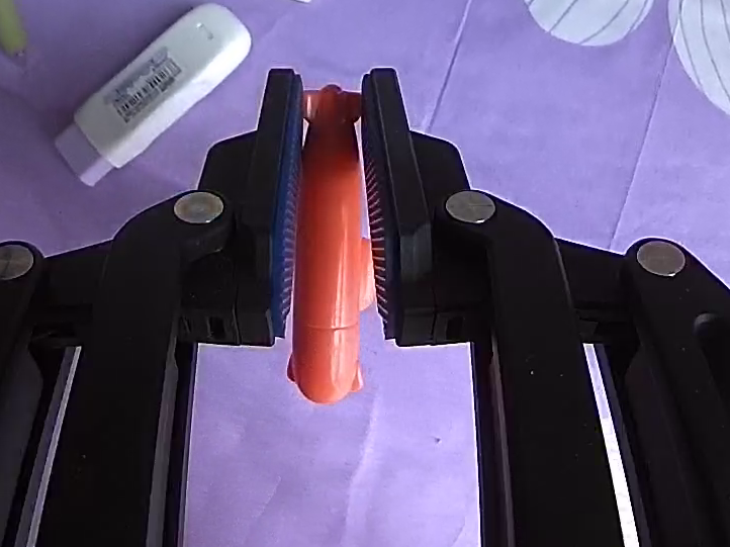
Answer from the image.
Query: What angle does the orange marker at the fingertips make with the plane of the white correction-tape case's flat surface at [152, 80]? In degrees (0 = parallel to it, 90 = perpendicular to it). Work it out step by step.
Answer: Ends: upper [331, 85]; lower [330, 404]
Axis, lower to upper (right, down, forward): [0.01, -0.95, -0.31]
Other normal: [0.02, 0.00, -1.00]
Result: 18 degrees
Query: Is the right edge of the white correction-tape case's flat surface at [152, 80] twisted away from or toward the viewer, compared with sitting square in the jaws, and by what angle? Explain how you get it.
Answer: Normal (right, down, forward): [0.02, 0.00, -1.00]
Line between the fingertips: [1.00, -0.01, 0.06]
Result: toward the viewer by 2 degrees
